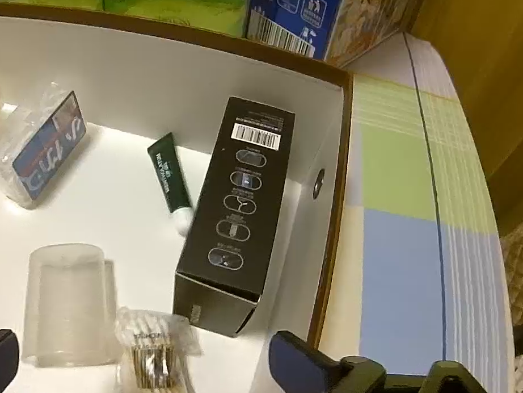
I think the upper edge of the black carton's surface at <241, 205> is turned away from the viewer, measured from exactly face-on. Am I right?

Yes.

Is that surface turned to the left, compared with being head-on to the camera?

No.

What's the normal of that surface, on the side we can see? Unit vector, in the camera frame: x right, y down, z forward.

(0.20, -0.53, -0.82)

